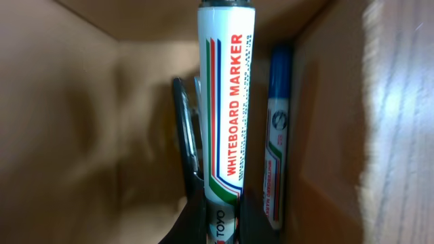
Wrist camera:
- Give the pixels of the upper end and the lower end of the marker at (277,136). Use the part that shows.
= (282,46) and (270,229)
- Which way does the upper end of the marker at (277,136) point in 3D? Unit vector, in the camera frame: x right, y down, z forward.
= [0.04, -1.00, -0.09]
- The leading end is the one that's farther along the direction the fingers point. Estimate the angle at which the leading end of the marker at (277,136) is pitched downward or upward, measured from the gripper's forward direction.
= 69 degrees up
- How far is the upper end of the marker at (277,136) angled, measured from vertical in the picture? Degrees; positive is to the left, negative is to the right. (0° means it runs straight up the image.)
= -4
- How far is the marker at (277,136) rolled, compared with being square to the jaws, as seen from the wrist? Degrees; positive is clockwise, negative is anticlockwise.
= 2
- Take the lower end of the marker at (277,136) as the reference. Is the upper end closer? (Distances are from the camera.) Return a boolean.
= true
